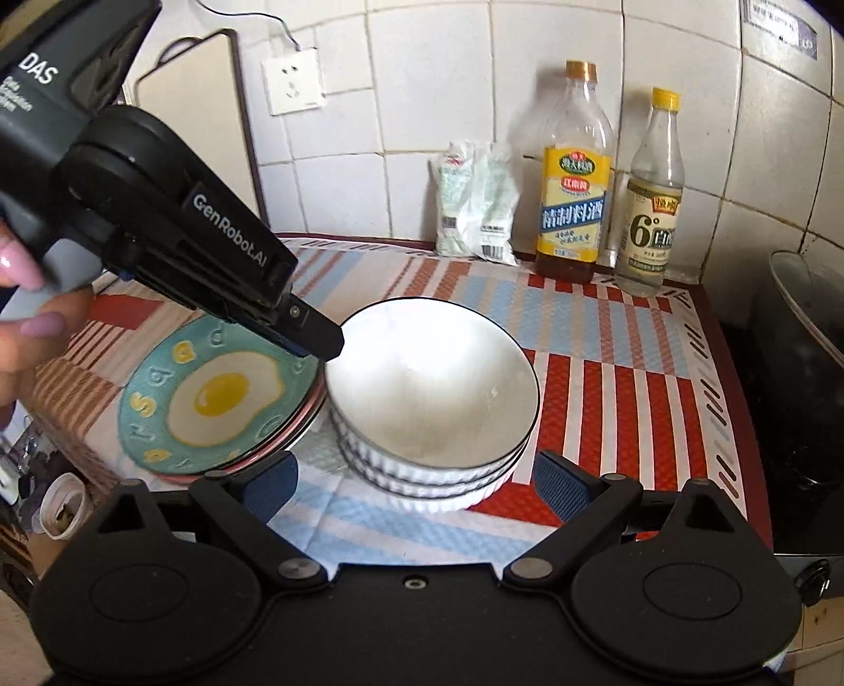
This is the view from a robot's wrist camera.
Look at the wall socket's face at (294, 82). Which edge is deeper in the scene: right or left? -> Left
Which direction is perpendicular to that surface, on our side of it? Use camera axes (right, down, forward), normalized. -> [-0.23, 0.65, -0.72]
